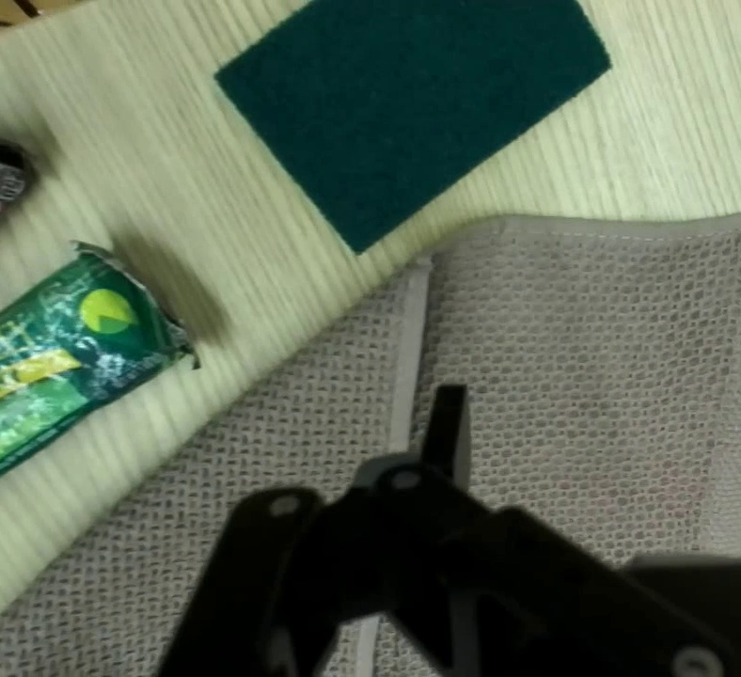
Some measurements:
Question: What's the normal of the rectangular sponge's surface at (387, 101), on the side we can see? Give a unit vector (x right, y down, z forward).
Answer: [-0.05, 0.24, -0.97]

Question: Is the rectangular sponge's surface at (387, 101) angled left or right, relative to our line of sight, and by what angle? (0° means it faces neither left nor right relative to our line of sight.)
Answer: Left by 2°

